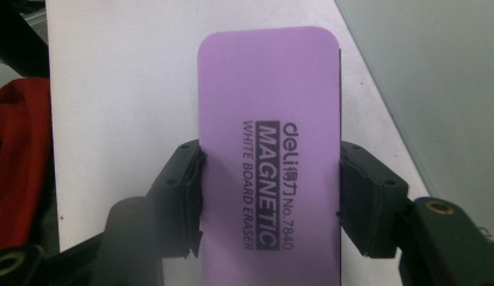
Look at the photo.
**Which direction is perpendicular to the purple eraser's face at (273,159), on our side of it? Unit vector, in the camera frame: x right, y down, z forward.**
x=-0.09, y=0.03, z=-1.00

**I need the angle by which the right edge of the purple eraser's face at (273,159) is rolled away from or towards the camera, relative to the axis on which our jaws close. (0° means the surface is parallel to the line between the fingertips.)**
6 degrees towards

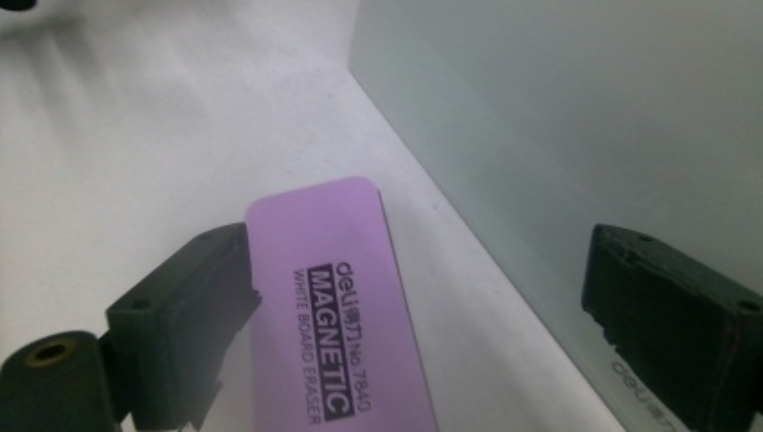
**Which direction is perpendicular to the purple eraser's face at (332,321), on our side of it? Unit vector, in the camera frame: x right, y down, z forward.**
x=-0.09, y=-0.49, z=-0.87

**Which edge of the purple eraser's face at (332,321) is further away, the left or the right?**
left

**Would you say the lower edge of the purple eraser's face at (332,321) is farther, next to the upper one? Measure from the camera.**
no

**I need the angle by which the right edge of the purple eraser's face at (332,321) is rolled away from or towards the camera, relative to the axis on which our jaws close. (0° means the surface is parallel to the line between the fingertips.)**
6 degrees towards

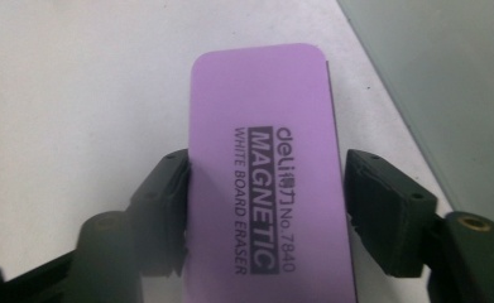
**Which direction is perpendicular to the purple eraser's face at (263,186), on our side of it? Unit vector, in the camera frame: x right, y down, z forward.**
x=-0.11, y=-0.28, z=-0.95

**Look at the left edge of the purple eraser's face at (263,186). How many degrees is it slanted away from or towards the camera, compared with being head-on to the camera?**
3 degrees away

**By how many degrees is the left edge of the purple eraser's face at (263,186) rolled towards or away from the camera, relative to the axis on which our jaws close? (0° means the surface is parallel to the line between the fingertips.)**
7 degrees away

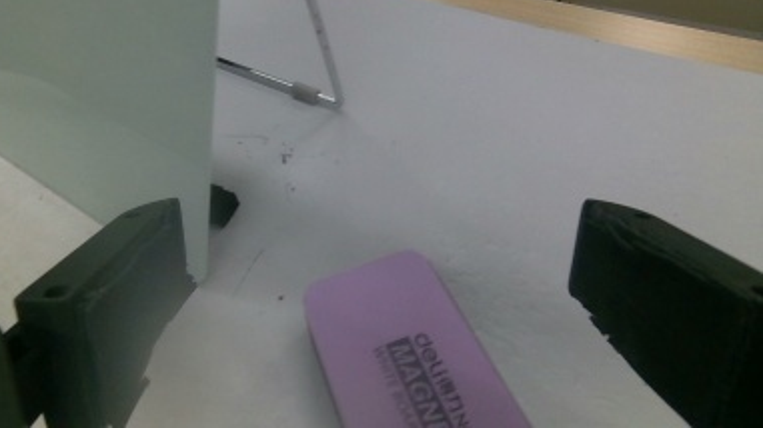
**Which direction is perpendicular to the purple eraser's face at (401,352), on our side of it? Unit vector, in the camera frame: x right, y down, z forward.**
x=0.03, y=-0.63, z=-0.78

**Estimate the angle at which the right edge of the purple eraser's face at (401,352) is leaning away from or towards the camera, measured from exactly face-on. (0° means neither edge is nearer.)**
4 degrees away

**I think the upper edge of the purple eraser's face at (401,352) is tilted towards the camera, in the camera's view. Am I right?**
no

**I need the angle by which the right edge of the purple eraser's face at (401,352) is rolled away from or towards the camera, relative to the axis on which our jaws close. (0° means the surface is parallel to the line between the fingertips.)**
3 degrees towards

